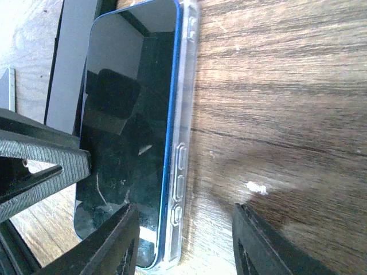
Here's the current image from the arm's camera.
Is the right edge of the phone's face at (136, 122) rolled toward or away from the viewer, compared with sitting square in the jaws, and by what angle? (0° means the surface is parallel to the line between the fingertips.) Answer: 32° toward
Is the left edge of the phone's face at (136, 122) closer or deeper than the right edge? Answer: deeper
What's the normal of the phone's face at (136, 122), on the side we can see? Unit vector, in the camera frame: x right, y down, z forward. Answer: x=-0.53, y=-0.03, z=-0.85
